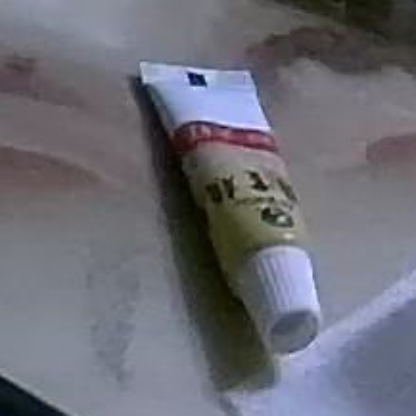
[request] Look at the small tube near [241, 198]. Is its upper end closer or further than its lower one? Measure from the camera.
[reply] further
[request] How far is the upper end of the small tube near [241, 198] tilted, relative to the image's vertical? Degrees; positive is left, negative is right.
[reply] 21
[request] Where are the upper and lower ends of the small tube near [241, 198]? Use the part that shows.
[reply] [181, 47] and [295, 351]
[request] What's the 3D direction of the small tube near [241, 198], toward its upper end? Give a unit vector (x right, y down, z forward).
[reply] x=-0.25, y=-0.66, z=0.71
